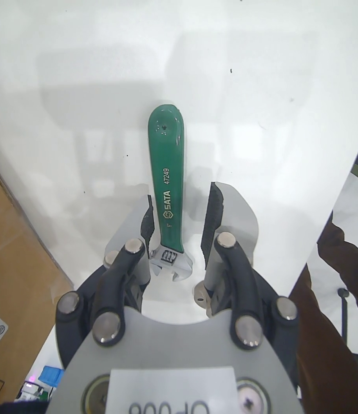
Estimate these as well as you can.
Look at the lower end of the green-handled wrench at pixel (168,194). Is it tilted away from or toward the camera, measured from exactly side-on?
away from the camera
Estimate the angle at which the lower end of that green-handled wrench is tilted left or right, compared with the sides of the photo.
right by 2 deg
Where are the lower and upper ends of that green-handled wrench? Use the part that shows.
(171,281) and (164,104)
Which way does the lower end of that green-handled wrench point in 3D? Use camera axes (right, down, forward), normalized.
x=0.00, y=0.82, z=0.57
